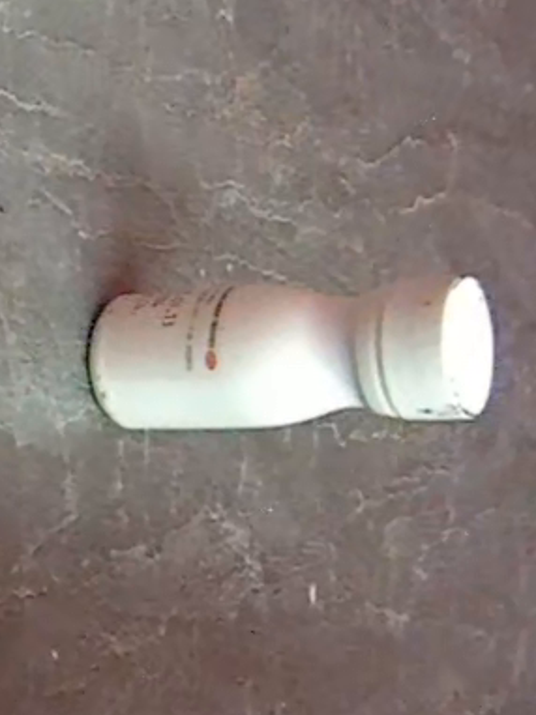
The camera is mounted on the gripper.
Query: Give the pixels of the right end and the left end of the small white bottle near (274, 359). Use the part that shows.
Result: (492, 346) and (88, 370)
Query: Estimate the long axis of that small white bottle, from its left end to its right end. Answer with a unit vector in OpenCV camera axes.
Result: x=0.95, y=-0.06, z=-0.29
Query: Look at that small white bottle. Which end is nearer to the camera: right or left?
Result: The right end.
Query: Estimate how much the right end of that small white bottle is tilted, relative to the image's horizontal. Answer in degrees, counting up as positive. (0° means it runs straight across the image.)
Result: 3
